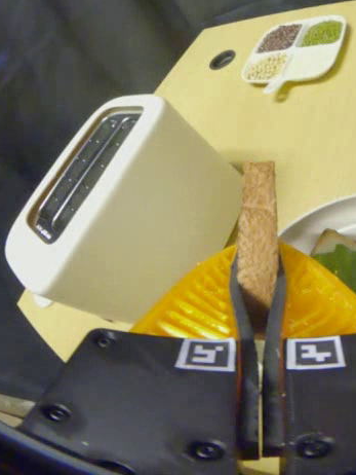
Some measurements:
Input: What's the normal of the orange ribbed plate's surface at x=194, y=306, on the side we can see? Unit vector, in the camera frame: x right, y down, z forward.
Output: [-0.09, -0.88, -0.46]
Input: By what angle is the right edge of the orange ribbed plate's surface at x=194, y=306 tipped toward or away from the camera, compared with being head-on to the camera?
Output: 8 degrees toward the camera
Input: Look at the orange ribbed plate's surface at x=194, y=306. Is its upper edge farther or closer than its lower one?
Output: farther
